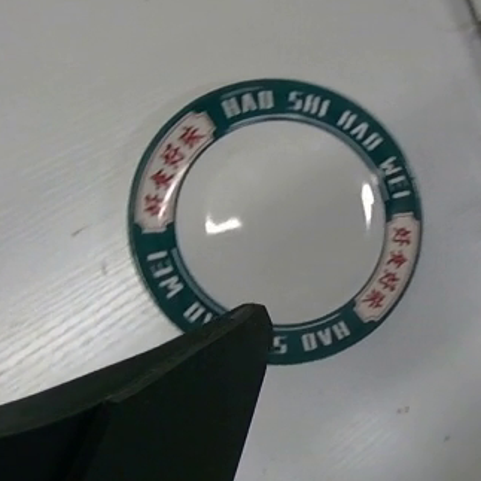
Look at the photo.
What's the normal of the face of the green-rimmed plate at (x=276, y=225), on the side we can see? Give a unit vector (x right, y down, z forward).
[0.02, -0.02, -1.00]
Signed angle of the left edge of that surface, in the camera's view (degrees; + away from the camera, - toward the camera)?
-4
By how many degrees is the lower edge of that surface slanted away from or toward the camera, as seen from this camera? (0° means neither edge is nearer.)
Toward by 3 deg.
